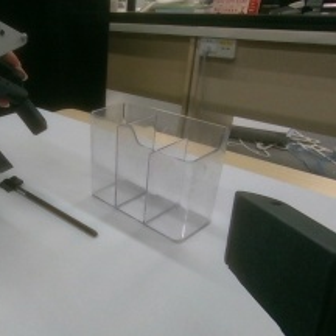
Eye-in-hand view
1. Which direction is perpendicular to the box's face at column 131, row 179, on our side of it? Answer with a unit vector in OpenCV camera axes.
[-0.60, 0.32, -0.73]
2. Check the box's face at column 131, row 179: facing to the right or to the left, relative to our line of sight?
Left
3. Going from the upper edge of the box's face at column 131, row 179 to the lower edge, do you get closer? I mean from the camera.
No
